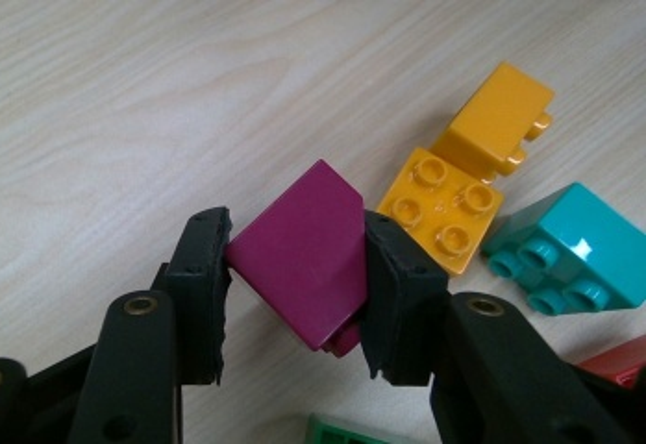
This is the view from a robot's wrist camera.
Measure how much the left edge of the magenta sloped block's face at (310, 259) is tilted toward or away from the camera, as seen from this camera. toward the camera by 1 degree
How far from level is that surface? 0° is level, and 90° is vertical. 7 degrees
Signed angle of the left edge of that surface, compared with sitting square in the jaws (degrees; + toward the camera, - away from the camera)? -6
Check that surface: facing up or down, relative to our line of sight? up
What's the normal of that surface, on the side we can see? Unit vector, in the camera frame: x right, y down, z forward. [0.05, -0.37, -0.93]
